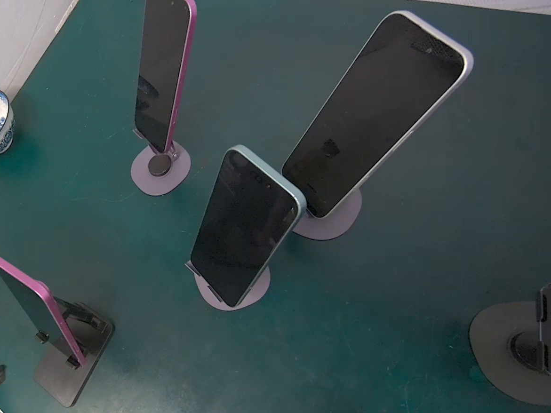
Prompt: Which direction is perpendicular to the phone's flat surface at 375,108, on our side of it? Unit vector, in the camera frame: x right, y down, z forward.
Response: x=-0.67, y=0.15, z=-0.73

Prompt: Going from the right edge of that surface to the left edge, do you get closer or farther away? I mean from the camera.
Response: Farther away

